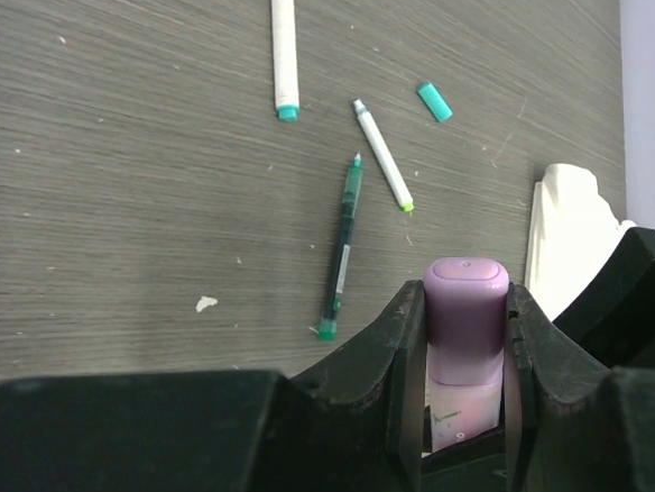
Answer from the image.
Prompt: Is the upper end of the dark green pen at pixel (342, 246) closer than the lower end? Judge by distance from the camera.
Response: no

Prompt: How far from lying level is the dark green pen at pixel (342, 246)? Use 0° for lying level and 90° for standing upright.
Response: 1 deg

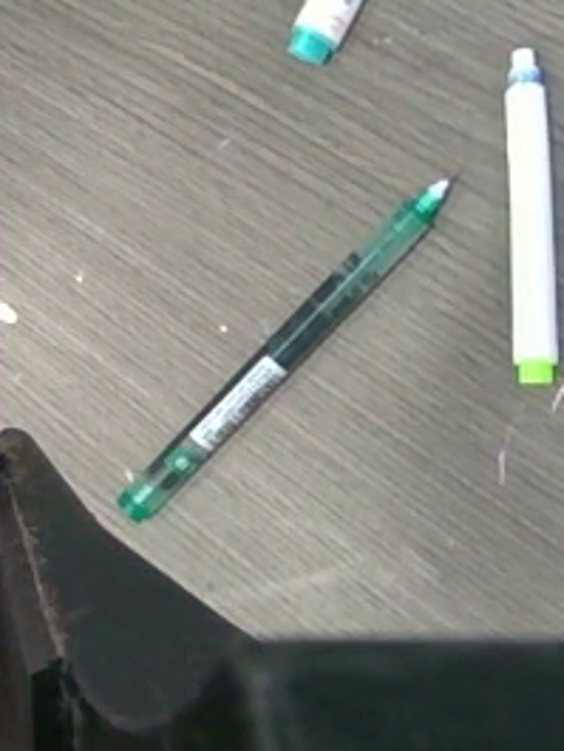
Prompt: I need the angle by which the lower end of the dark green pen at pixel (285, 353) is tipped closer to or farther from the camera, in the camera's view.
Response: farther from the camera by 8 deg

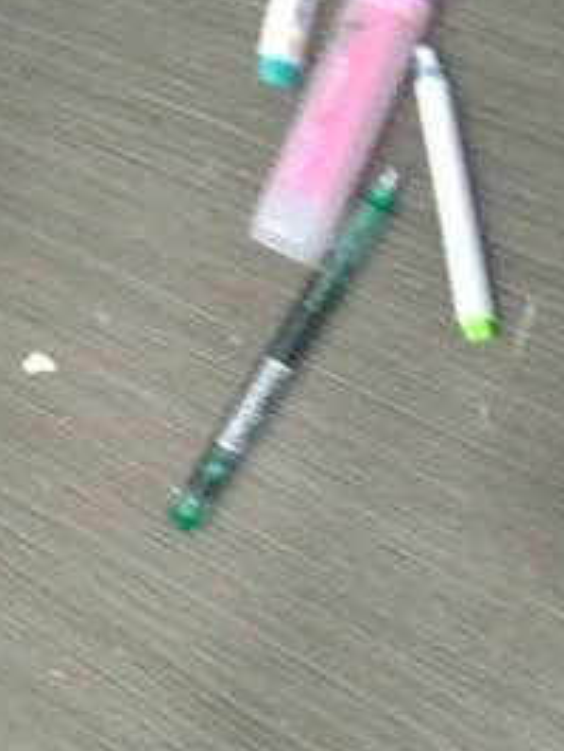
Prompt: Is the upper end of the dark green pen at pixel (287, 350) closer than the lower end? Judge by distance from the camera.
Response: yes

